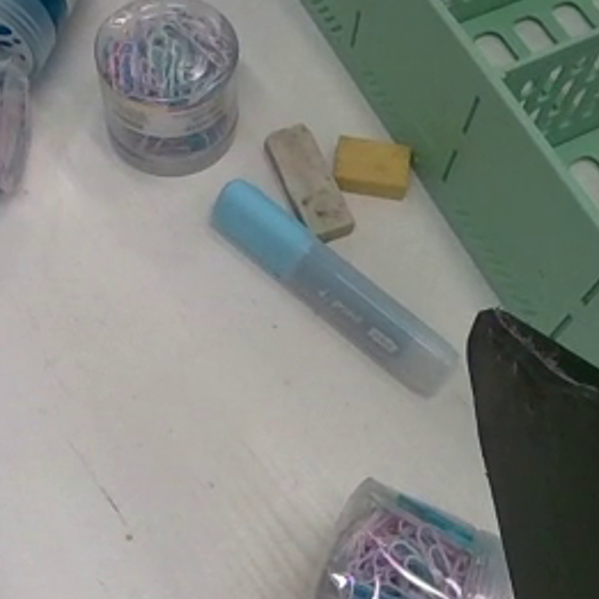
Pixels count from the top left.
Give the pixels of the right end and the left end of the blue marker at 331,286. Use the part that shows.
445,381 and 219,194
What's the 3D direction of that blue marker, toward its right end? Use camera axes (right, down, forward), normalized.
(0.75, 0.63, -0.18)
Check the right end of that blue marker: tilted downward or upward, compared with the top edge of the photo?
Down.
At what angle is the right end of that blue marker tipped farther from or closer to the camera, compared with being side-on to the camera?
Closer by 10 degrees.
